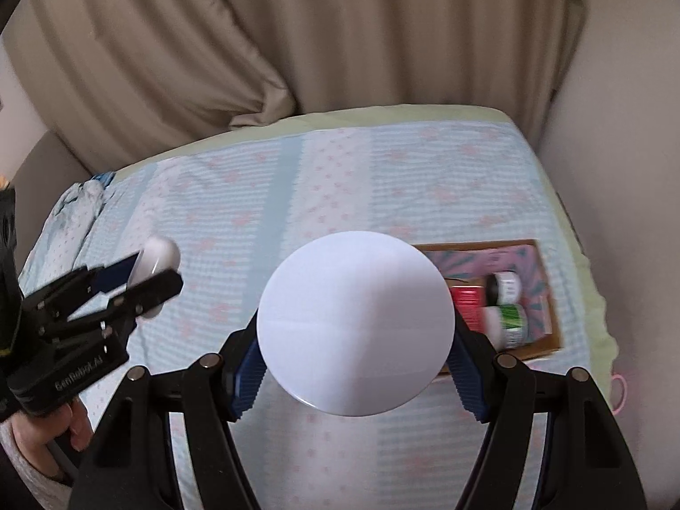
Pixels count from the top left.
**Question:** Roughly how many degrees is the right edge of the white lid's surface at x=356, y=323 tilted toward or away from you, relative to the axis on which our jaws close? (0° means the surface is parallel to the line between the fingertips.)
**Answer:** Toward by 3 deg

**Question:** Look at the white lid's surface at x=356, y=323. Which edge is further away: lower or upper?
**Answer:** Upper

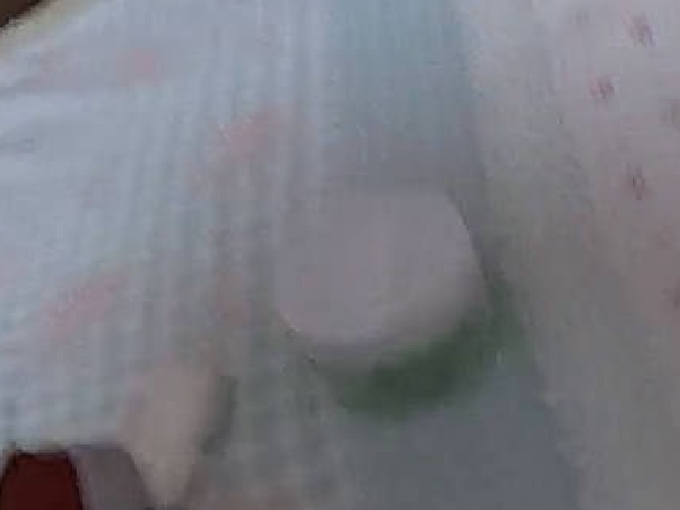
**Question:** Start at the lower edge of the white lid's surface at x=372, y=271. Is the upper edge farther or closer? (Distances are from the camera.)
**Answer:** Farther

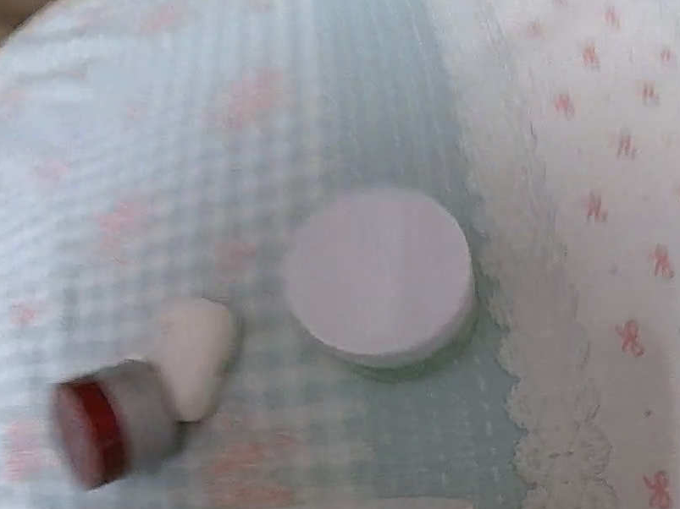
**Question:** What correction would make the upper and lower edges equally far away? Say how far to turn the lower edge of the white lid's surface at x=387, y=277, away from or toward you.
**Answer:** Turn it away from me by 21 deg

